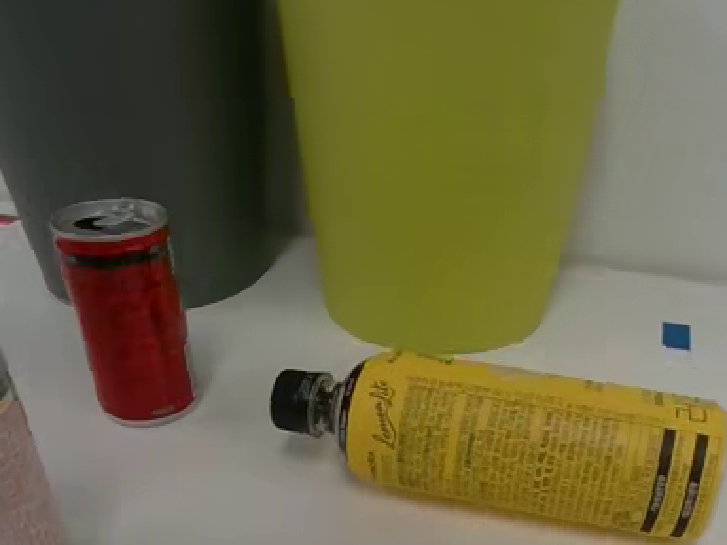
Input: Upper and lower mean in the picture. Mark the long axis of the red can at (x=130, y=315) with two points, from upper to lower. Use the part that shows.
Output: (x=108, y=200) and (x=152, y=424)
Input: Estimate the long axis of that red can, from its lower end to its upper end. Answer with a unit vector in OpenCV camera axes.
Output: (0.01, -0.94, -0.35)
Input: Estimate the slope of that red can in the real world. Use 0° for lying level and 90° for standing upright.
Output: 87 deg
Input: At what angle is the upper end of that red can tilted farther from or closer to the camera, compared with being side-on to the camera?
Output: 23 deg closer
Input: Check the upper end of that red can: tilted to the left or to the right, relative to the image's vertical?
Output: Left
